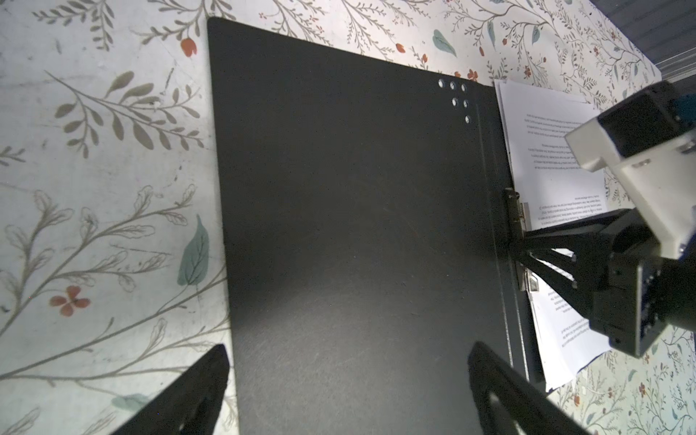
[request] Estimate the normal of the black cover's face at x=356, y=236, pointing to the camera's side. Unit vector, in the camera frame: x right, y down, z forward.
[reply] (0.42, -0.10, -0.90)
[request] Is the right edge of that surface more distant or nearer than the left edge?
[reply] more distant
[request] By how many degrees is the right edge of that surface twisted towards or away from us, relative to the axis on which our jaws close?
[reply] away from us by 25 degrees
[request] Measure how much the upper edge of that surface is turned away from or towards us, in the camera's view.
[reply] away from us by 3 degrees
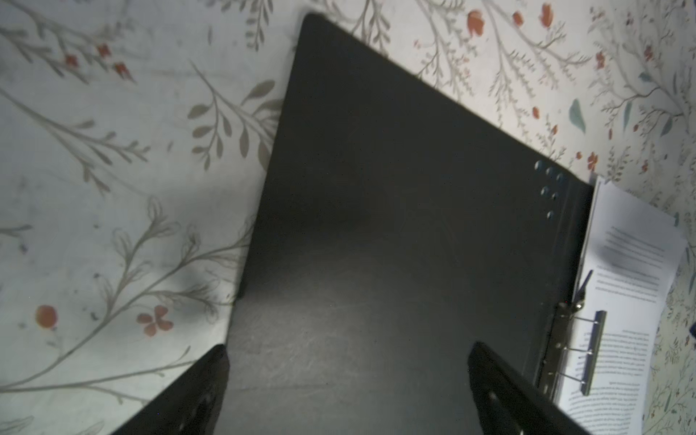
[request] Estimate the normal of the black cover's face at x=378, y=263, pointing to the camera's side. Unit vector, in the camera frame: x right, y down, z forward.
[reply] (0.39, 0.10, -0.92)
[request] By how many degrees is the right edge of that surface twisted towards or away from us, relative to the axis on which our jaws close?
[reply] away from us by 22 degrees
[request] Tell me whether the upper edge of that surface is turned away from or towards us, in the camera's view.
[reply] towards us
